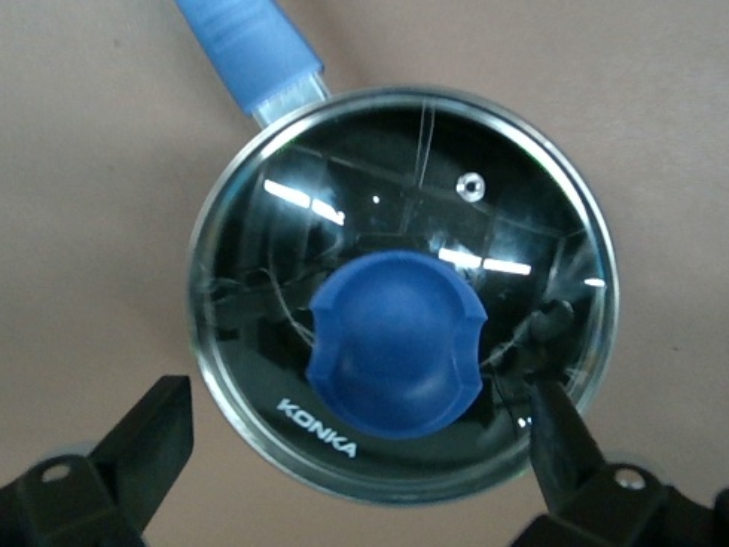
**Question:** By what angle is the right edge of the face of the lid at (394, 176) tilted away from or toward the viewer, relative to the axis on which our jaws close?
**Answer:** 5 degrees toward the viewer

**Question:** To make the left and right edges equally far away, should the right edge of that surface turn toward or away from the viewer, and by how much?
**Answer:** turn it 5 degrees away from the viewer

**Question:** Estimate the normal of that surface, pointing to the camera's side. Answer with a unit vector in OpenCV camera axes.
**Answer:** (-0.14, 0.16, -0.98)

